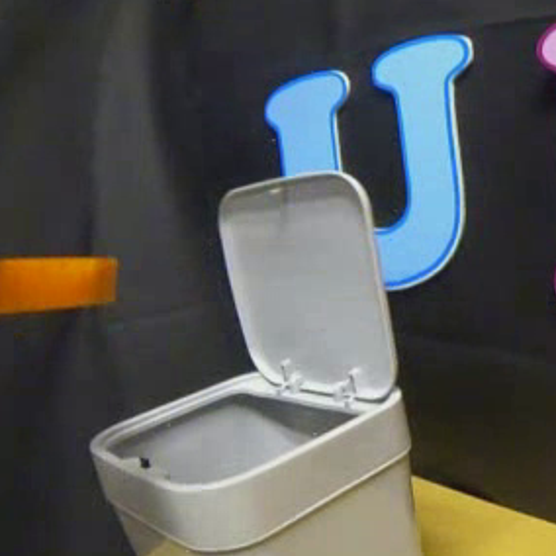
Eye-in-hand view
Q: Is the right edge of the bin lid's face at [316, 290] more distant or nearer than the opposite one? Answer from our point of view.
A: nearer
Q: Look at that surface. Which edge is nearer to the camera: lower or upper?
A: the upper edge
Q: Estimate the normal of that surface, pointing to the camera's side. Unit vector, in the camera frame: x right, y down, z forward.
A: x=-0.77, y=0.23, z=-0.59
